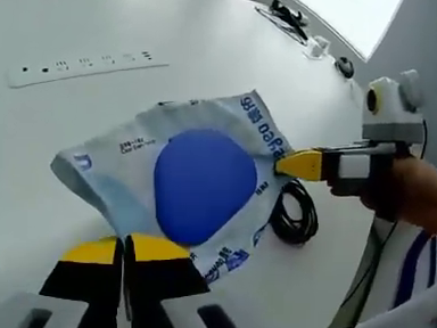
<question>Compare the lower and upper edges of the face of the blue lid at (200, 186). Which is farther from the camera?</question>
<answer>upper</answer>
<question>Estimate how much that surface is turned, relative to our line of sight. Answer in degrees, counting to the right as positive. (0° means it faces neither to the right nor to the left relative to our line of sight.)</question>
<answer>45</answer>
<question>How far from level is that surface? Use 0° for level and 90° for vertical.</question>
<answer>19°</answer>
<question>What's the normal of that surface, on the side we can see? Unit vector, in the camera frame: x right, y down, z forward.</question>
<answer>(0.73, -0.28, -0.62)</answer>
